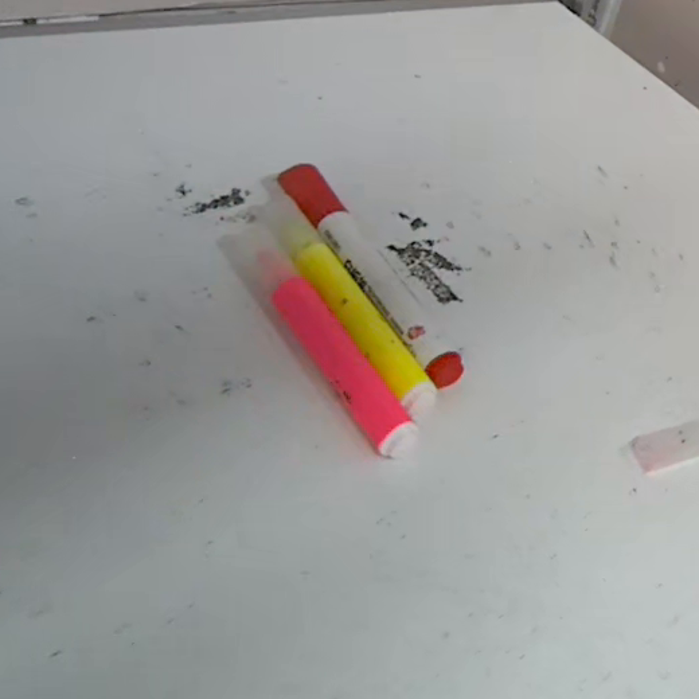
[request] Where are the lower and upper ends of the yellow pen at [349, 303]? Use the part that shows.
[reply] [431, 411] and [261, 188]
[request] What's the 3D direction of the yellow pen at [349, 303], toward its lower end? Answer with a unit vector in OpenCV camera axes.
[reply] [0.42, 0.63, -0.65]
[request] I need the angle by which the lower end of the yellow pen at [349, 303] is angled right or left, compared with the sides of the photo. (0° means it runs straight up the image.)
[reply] right by 37°
